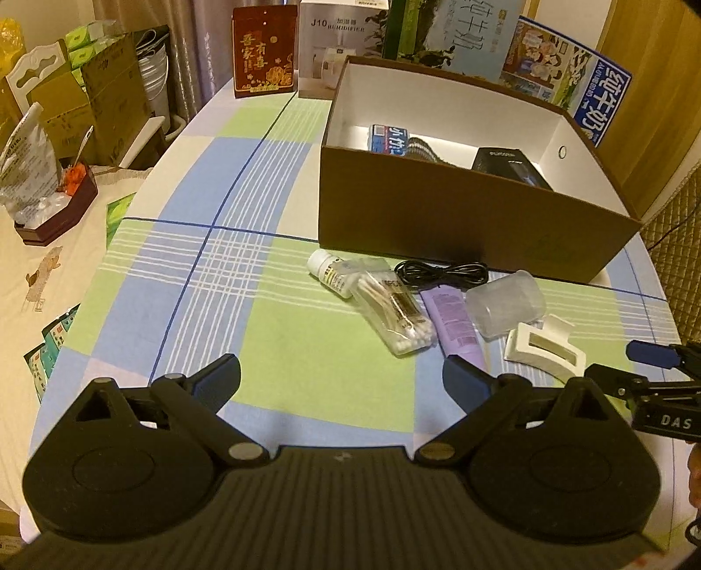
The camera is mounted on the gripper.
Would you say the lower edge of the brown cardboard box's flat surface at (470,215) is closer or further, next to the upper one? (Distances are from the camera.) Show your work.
Normal (right, down, forward): x=-0.09, y=0.84, z=-0.53
Result: further
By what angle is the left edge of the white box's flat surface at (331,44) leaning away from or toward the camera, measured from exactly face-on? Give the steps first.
Normal (right, down, forward): x=-0.05, y=0.84, z=-0.53
Result: 5° away
